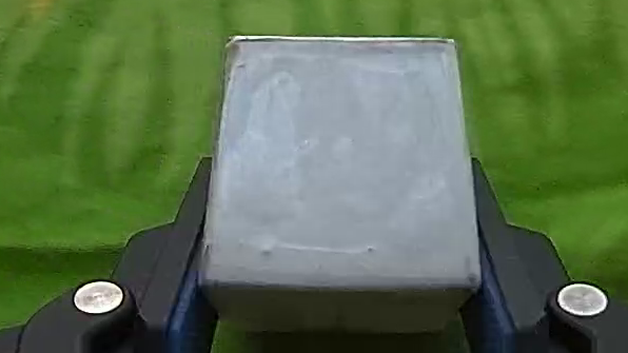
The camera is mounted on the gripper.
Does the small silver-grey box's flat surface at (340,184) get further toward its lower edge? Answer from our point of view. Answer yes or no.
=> no
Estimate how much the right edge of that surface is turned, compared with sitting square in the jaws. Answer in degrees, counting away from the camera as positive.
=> 0
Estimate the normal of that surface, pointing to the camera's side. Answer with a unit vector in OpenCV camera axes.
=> [-0.02, -0.39, -0.92]
